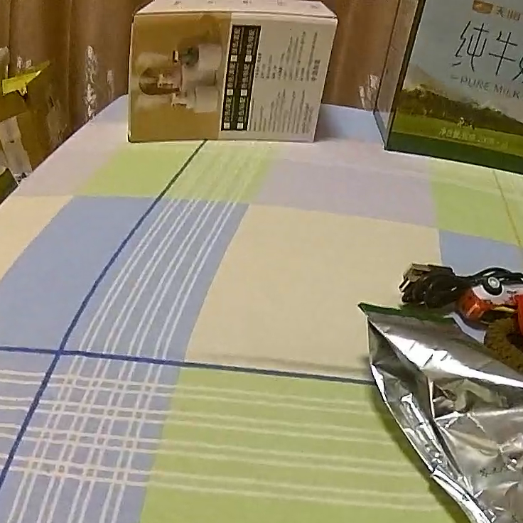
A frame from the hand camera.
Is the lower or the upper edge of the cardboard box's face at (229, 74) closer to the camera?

upper

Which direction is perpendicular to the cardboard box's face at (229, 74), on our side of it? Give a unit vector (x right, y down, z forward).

[0.06, 0.55, -0.83]

